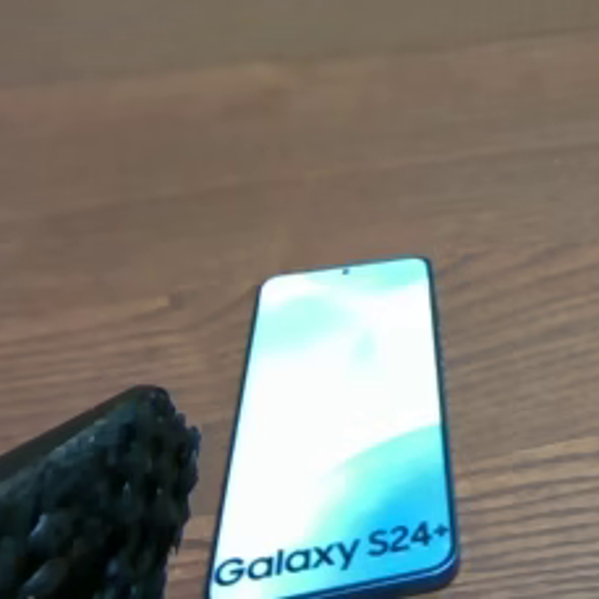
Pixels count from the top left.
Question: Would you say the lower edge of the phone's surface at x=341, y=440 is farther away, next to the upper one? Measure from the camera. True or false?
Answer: False

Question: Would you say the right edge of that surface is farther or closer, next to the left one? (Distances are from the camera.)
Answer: Closer

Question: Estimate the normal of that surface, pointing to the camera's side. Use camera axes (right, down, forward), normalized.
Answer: (-0.19, -0.77, -0.61)

